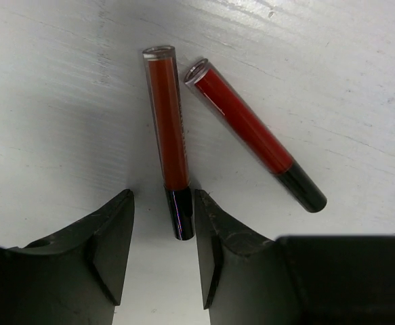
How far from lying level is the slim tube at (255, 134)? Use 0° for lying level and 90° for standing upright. 3°
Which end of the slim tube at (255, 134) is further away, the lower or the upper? Lower
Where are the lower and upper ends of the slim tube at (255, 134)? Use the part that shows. (321, 209) and (193, 65)
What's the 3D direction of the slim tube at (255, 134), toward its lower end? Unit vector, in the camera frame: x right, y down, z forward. (0.66, 0.62, 0.43)
